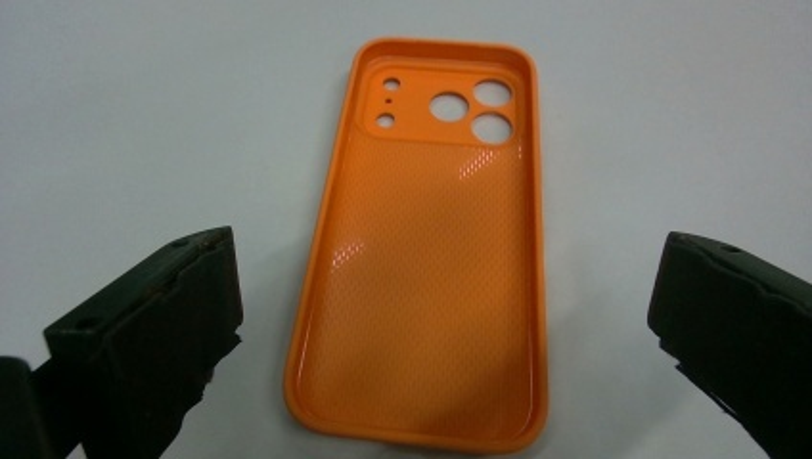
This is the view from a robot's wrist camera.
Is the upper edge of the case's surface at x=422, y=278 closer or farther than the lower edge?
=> farther
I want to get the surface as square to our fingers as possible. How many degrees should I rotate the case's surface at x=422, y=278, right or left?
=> 0°
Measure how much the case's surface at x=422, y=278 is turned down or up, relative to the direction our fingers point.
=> 44° up
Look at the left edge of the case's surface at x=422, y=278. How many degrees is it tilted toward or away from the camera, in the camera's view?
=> 3° toward
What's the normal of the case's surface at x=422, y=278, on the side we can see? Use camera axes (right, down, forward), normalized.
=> [0.01, -0.44, -0.90]
